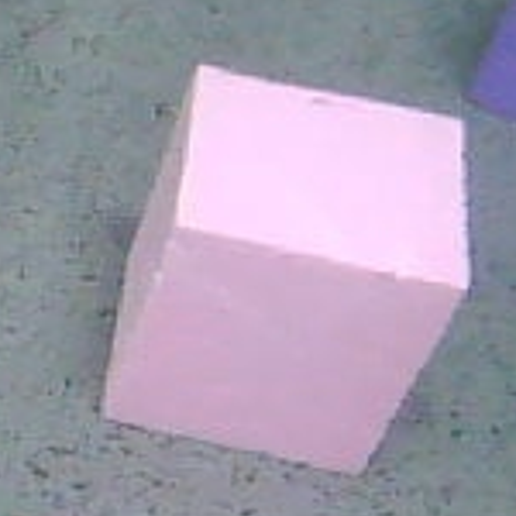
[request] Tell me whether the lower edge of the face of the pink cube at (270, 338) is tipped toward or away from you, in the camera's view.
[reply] Away
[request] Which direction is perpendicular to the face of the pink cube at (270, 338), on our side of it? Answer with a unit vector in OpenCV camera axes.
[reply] [-0.05, 0.62, -0.79]
